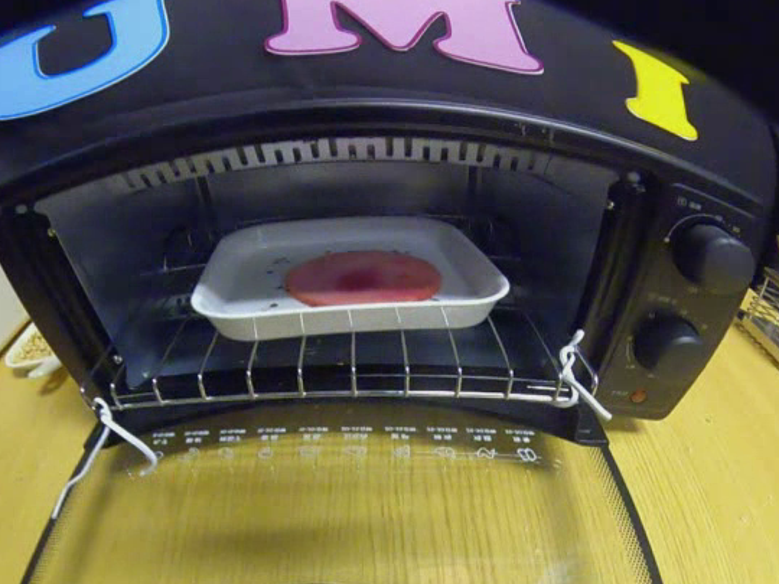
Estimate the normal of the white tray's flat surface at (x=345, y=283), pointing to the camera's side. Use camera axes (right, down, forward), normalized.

[0.04, -0.86, -0.50]

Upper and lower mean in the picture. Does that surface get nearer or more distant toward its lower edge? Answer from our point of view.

Nearer

